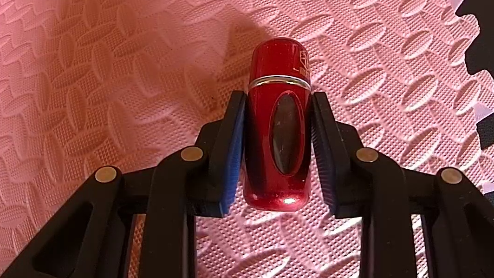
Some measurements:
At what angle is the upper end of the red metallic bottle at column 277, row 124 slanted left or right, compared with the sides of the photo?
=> 2° right
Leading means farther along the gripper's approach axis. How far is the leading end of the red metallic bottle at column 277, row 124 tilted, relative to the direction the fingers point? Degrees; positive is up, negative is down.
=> 42
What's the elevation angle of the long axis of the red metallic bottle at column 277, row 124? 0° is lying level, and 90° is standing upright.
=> 5°
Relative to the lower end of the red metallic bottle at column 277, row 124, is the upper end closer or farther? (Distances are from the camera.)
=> farther
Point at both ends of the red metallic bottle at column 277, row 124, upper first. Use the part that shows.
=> column 279, row 37 and column 274, row 210
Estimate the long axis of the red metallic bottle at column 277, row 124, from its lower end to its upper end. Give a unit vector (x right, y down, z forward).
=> [0.06, -0.98, 0.16]
